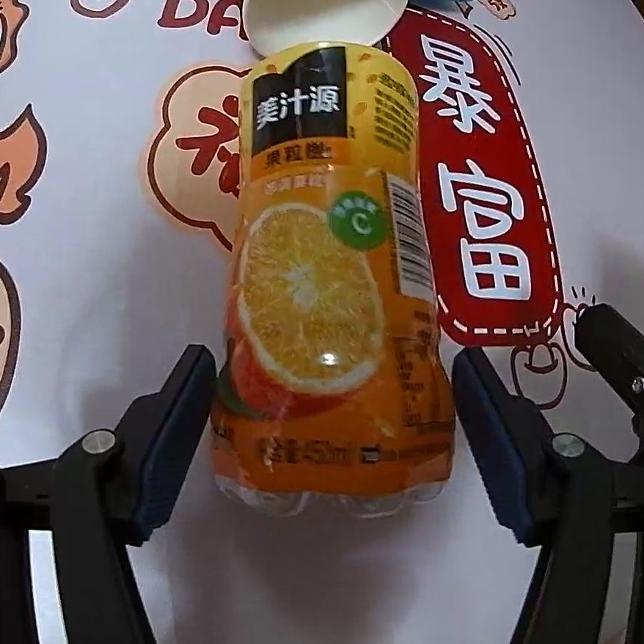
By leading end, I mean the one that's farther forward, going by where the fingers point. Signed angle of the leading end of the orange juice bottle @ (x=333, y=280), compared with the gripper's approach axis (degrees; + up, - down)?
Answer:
50
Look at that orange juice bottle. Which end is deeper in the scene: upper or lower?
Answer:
The upper end.
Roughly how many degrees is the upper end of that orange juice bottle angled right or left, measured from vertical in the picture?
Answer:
1 degree left.
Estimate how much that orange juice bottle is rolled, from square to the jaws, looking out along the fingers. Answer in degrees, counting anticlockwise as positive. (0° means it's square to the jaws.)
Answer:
0
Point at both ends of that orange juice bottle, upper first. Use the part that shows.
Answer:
(x=330, y=42) and (x=335, y=516)
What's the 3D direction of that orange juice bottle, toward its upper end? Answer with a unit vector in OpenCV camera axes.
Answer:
(0.00, -0.97, 0.24)
